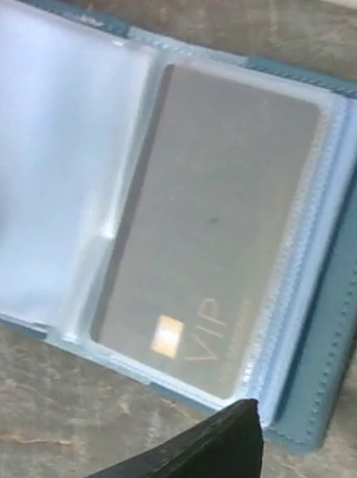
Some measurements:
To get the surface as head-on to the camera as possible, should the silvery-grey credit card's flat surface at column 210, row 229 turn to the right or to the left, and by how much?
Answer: turn it to the right by 36°
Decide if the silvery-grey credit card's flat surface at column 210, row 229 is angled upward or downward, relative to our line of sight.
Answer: upward
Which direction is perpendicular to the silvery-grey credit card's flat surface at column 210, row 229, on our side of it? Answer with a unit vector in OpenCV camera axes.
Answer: [-0.61, -0.14, -0.78]
